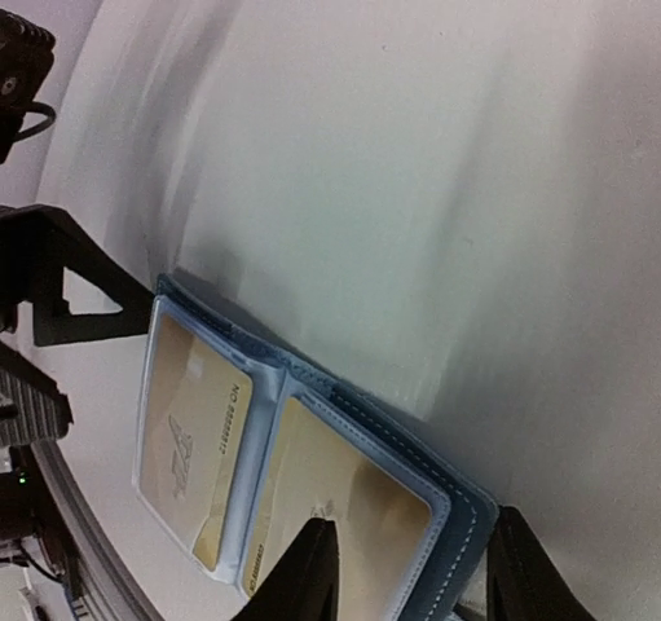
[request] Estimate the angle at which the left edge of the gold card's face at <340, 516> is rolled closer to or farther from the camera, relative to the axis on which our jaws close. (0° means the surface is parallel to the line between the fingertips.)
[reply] Farther from the camera by 33 degrees
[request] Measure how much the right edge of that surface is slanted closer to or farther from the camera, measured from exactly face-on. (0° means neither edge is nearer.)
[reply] Closer to the camera by 43 degrees
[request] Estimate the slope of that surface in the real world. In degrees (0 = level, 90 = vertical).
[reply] 2 degrees
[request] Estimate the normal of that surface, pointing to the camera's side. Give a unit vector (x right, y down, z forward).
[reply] x=-0.67, y=-0.05, z=-0.74
